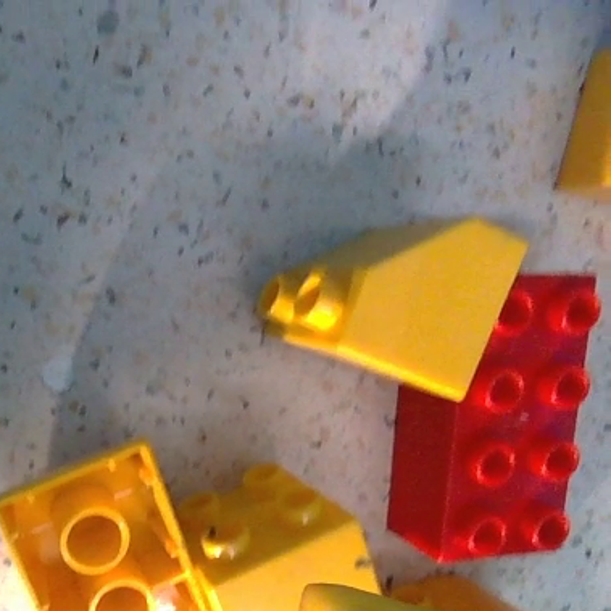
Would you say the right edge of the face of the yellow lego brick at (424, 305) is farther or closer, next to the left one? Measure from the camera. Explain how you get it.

Normal (right, down, forward): [0.47, 0.05, -0.88]
Result: farther

